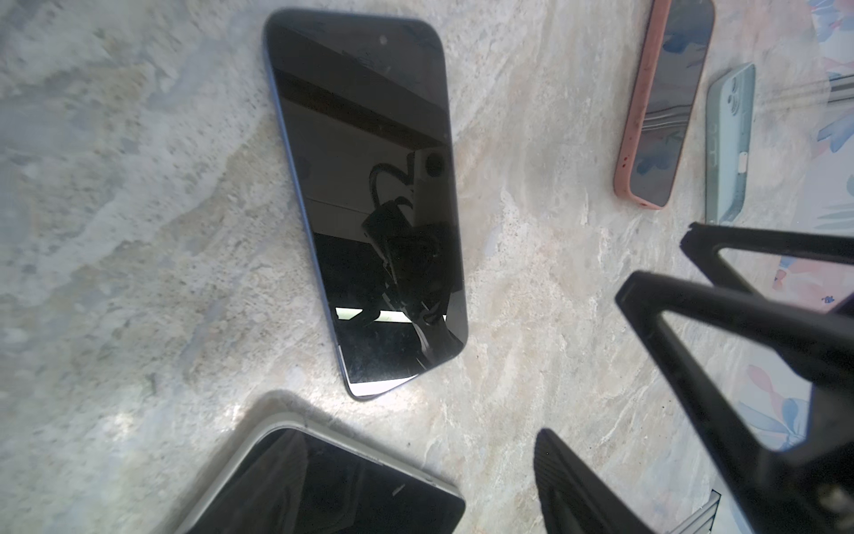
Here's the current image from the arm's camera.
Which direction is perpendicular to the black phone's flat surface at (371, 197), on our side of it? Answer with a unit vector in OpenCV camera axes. (0.53, 0.18, -0.83)
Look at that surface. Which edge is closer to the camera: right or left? Left
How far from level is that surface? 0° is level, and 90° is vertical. 1°
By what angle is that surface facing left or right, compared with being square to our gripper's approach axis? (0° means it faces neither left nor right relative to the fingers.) Right by 30°
